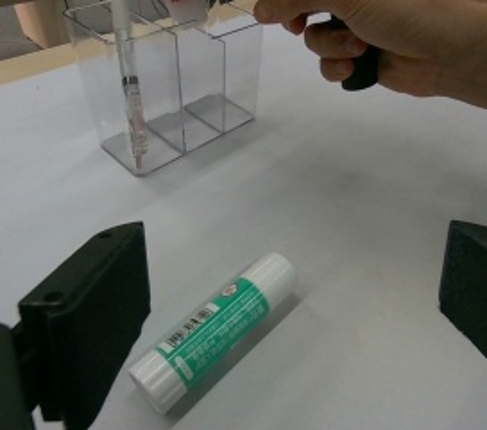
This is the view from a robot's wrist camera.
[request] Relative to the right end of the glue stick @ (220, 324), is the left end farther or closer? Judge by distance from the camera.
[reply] Closer
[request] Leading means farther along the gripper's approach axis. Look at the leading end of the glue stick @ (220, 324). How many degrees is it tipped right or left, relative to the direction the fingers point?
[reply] 45° right
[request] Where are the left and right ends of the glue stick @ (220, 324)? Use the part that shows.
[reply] (142, 393) and (288, 261)
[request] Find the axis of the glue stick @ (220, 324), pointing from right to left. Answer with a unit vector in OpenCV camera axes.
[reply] x=-0.70, y=0.51, z=-0.50
